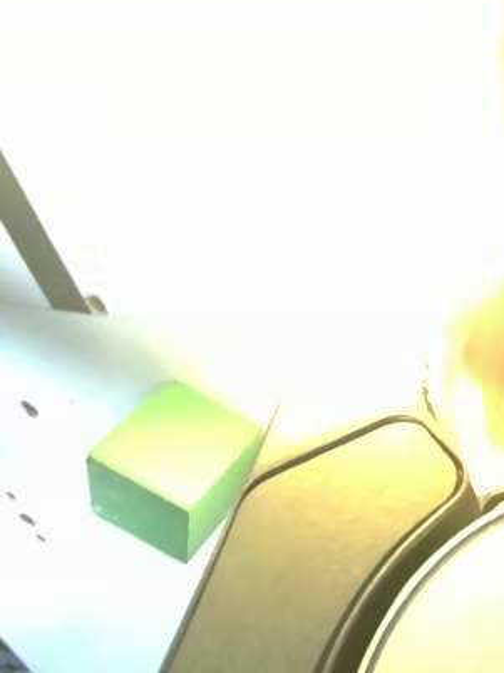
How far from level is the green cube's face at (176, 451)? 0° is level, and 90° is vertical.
88 deg
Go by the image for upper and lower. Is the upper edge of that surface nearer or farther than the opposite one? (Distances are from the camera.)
farther
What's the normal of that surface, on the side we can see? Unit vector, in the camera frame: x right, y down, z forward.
(0.05, -0.65, -0.76)
